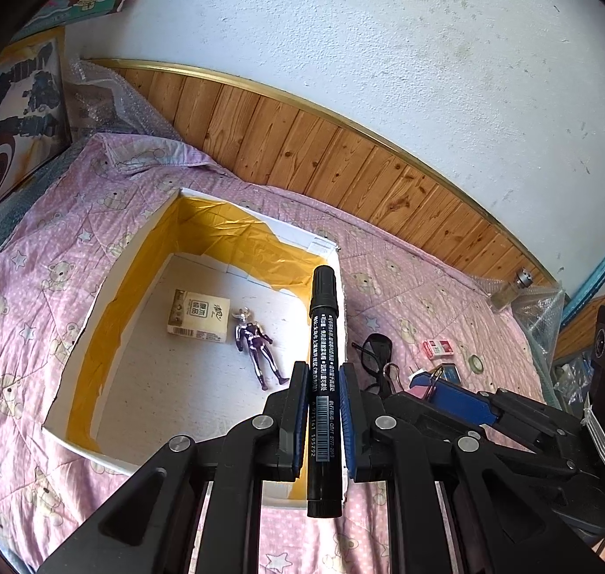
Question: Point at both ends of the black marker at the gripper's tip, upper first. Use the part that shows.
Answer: (324, 265) and (324, 518)

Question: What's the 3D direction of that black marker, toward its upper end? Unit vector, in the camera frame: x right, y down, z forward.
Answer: [0.05, -0.73, 0.68]

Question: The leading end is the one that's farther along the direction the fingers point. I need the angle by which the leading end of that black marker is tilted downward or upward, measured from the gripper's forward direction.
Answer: up by 34°

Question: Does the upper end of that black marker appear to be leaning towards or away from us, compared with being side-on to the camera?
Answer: away

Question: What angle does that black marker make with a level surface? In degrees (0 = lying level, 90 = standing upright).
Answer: 1°

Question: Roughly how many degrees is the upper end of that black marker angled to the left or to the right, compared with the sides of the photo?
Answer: 0°

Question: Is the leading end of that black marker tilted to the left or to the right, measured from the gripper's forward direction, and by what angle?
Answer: 0°

